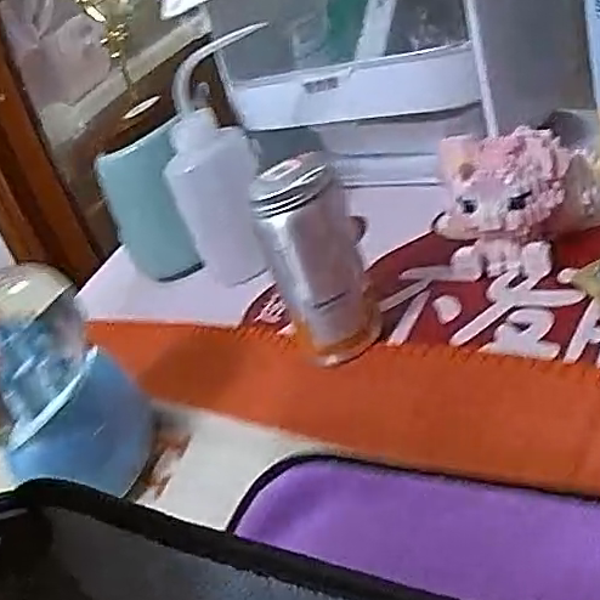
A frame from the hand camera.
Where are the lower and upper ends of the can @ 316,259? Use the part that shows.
352,358 and 285,160
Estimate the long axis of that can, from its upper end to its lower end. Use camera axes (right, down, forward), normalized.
(0.37, 0.84, 0.41)
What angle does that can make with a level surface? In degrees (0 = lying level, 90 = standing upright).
83°
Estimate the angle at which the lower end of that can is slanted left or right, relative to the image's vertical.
19° right
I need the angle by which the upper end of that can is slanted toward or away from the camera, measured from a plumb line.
6° away
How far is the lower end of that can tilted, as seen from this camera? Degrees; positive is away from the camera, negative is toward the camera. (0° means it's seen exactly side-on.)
22
